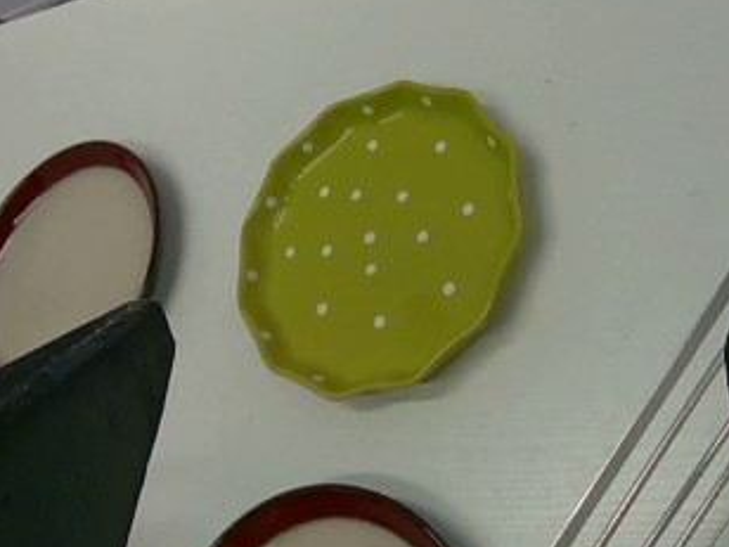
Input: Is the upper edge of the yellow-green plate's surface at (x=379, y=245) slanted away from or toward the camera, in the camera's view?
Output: Away from the camera
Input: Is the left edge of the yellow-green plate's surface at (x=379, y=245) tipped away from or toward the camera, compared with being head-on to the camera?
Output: Away from the camera
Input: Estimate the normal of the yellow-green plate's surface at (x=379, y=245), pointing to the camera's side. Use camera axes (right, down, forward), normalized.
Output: x=-0.54, y=-0.31, z=-0.78
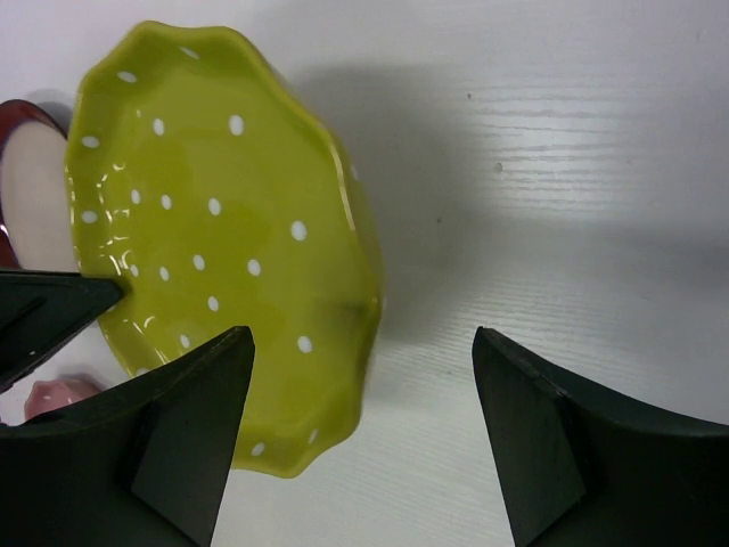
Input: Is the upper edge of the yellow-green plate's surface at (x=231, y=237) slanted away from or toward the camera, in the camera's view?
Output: Toward the camera
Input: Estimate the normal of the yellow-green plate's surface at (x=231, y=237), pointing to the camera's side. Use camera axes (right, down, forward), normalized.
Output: x=-0.53, y=0.27, z=-0.80
